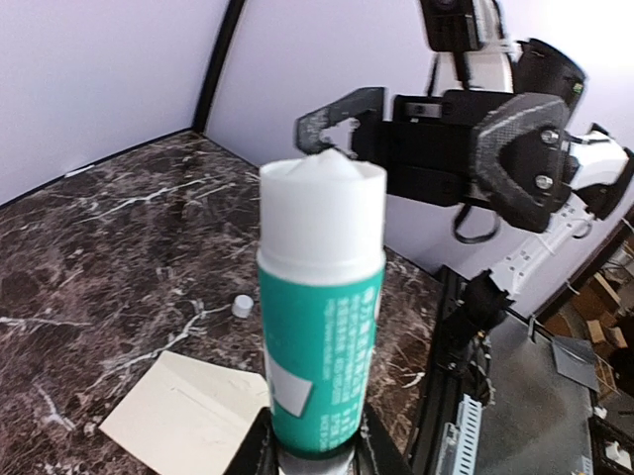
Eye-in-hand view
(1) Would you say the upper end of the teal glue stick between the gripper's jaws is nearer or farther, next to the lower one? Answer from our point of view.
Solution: Nearer.
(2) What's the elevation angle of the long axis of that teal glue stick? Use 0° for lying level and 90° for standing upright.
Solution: 61 degrees.
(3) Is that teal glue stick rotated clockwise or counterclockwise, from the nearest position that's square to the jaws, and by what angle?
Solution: Clockwise by 1 degree.
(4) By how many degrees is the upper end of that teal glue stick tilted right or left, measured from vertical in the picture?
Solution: 0 degrees.
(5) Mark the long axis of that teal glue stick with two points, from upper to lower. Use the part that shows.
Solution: (322,149) and (320,458)
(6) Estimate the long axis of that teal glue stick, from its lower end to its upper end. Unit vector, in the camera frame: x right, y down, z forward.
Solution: (0.00, -0.94, -0.34)
